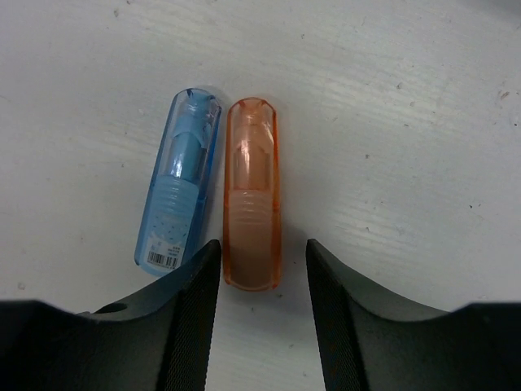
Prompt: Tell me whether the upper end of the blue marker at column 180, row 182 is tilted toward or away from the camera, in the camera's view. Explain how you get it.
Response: Ends: upper column 200, row 89; lower column 161, row 276
Axis, lower to upper (right, down, forward): (0.24, -0.96, -0.12)
Result: toward

